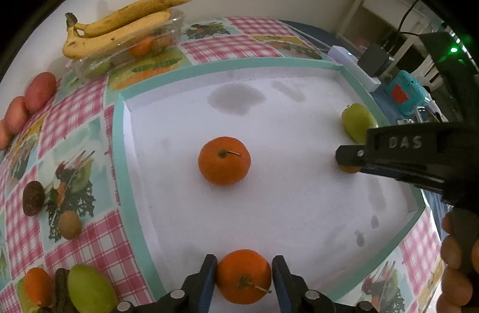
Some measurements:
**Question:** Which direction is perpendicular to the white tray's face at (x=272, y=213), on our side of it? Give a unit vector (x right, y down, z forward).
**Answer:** (0.13, -0.48, -0.87)

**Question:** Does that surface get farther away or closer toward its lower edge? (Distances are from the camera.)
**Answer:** closer

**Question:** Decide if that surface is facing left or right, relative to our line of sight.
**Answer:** right

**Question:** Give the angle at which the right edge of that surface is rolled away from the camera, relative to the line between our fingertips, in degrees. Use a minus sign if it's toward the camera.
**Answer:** 8

